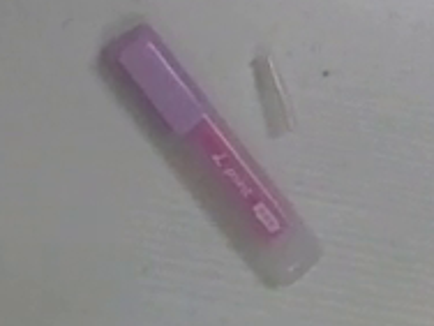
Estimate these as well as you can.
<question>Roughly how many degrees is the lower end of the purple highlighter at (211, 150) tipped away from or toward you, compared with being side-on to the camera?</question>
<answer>14° away from me</answer>
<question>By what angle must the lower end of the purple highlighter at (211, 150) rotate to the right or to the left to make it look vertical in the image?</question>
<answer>Turn it 35° to the left</answer>
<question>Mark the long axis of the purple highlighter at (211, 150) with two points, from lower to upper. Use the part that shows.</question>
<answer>(299, 277) and (128, 29)</answer>
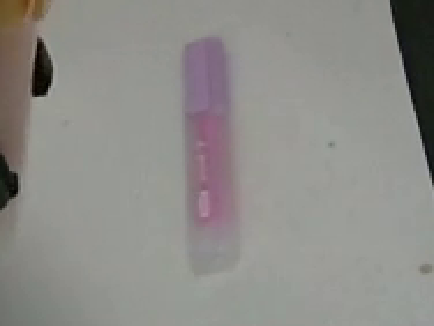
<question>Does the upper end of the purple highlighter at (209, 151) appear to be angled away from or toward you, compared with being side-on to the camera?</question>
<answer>Away from me</answer>
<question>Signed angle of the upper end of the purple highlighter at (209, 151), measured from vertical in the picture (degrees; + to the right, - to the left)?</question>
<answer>-2</answer>
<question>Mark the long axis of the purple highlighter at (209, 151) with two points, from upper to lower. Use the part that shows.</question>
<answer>(205, 38) and (213, 273)</answer>
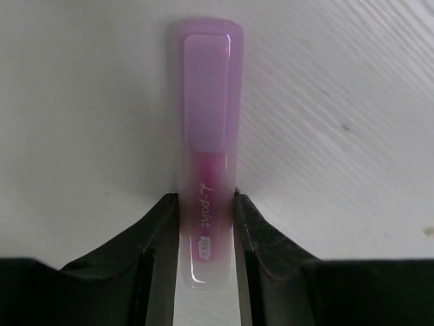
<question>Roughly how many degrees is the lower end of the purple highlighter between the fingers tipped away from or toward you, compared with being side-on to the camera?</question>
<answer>27° away from me</answer>
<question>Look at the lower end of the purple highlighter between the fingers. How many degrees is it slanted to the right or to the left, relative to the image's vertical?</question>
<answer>1° to the left</answer>
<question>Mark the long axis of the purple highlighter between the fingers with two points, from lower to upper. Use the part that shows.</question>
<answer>(206, 288) and (211, 19)</answer>
